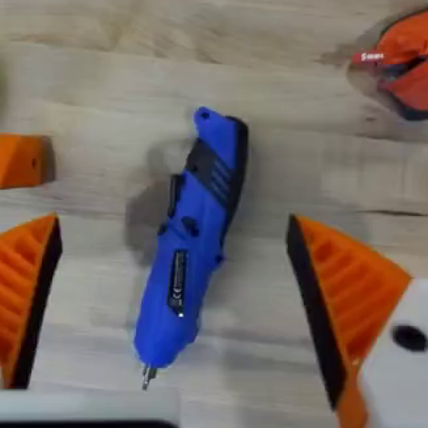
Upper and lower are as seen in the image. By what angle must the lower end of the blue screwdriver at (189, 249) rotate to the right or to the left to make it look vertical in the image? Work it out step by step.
Ends: lower (146, 390); upper (230, 115)
Result: turn it to the right by 17 deg

